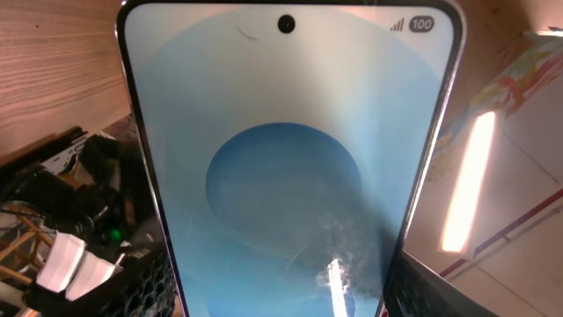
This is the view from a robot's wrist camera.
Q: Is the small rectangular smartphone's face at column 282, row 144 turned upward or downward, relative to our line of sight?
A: down
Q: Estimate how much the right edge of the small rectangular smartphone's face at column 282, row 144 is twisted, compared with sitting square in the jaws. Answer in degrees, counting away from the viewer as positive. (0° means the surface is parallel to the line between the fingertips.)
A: -2
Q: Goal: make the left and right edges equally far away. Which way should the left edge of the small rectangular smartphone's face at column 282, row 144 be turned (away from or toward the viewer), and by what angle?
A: turn it 2° toward the viewer
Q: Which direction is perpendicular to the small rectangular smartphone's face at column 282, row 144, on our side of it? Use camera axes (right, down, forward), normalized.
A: [-0.04, 0.42, -0.91]
